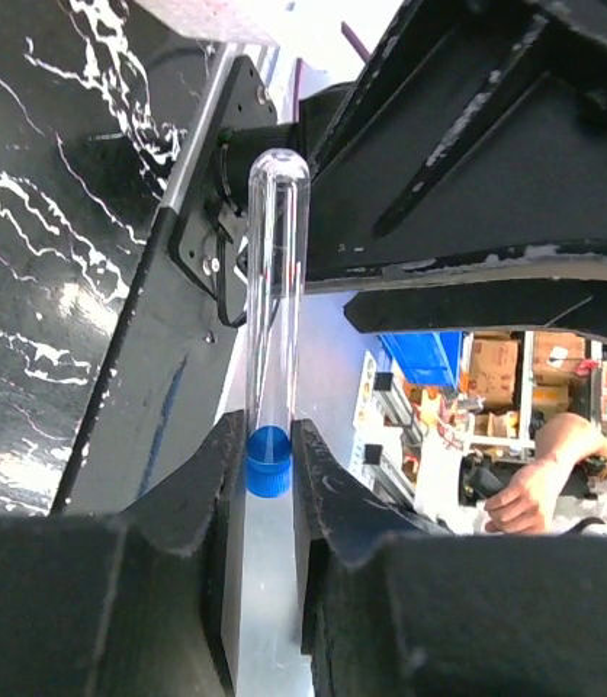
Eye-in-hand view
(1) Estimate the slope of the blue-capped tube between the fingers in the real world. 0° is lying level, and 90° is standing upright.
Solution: 9°.
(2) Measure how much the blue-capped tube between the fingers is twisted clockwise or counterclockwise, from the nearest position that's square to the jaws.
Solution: 3° clockwise.
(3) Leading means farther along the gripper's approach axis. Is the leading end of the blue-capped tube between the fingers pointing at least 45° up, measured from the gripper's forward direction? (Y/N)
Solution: Y
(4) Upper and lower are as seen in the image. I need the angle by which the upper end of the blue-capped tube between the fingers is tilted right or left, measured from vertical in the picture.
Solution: 3° right.
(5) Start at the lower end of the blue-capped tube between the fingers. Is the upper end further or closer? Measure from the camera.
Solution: Closer.
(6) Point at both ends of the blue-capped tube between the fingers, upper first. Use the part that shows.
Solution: x=284, y=150 and x=266, y=497
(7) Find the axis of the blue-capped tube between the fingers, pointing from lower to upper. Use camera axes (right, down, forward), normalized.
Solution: [0.06, -0.96, -0.28]
